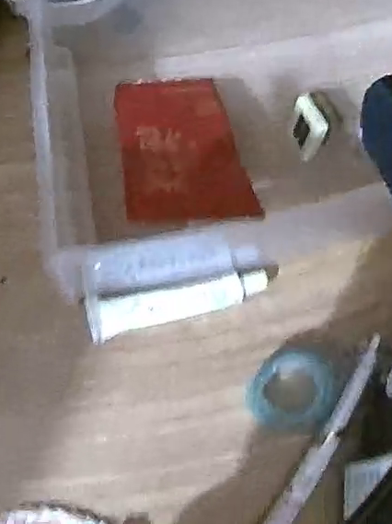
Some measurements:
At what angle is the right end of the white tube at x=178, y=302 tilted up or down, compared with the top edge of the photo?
13 degrees up
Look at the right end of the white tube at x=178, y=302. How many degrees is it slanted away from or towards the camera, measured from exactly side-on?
2 degrees away
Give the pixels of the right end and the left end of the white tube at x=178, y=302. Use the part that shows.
x=268, y=278 and x=87, y=320
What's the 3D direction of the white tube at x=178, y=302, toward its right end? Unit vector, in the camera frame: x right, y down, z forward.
[0.97, -0.25, 0.09]
